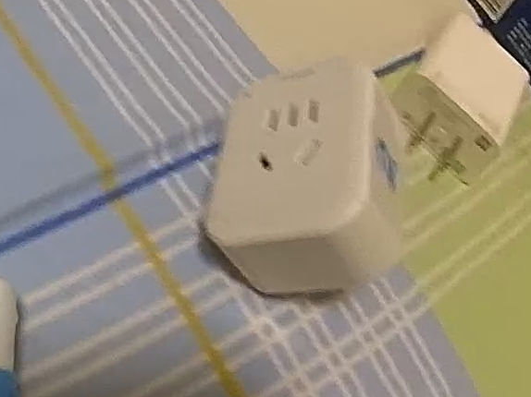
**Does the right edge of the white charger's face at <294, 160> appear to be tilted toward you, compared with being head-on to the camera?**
yes

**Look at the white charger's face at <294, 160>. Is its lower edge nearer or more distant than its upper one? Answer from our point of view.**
nearer

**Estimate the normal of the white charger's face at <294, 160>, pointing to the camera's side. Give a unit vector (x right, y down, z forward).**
x=-0.49, y=-0.53, z=-0.69

